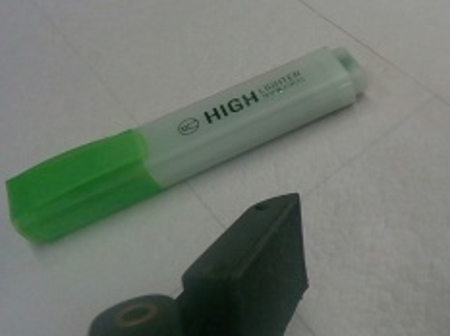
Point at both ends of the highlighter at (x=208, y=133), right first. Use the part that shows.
(x=361, y=67) and (x=9, y=220)
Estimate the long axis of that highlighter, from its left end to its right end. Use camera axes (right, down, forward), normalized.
[0.89, -0.46, -0.04]
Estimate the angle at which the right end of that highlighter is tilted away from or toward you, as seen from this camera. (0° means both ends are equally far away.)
2° toward
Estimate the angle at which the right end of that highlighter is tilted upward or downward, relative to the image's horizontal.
24° up
